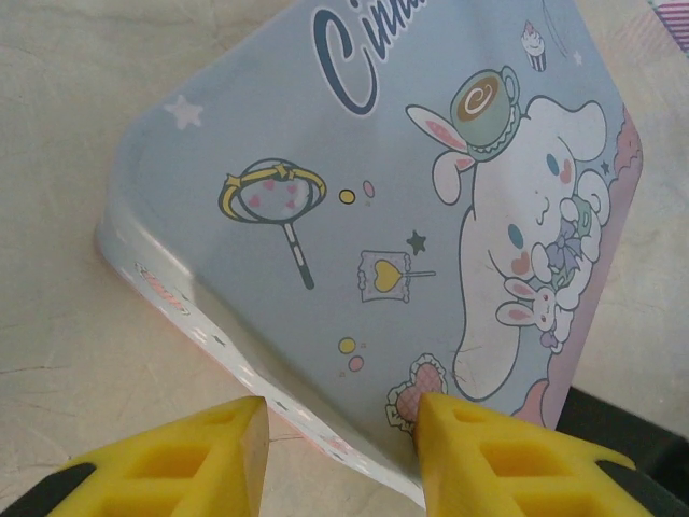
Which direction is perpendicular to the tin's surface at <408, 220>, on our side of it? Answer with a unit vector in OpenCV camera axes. [0.55, -0.09, -0.83]
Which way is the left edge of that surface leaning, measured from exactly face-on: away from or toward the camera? Toward the camera.
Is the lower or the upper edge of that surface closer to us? The lower edge.
